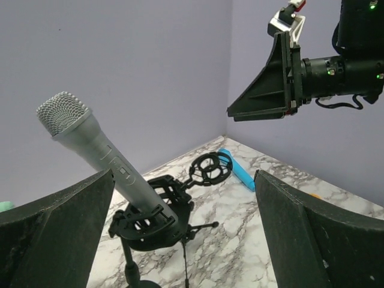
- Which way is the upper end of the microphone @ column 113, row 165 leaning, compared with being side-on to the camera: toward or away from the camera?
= Toward
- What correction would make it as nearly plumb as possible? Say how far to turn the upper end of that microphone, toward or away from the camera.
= Turn it toward the camera by 11 degrees
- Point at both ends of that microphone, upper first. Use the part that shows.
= column 48, row 99 and column 172, row 224
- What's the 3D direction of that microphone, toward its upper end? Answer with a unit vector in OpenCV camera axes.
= [-0.53, -0.72, -0.44]
